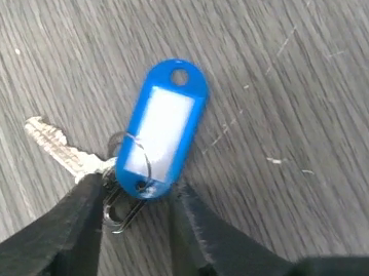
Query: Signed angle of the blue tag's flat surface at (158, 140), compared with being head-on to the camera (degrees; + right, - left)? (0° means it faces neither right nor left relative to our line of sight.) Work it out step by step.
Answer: Normal (right, down, forward): (-0.07, -0.01, -1.00)
Result: -7
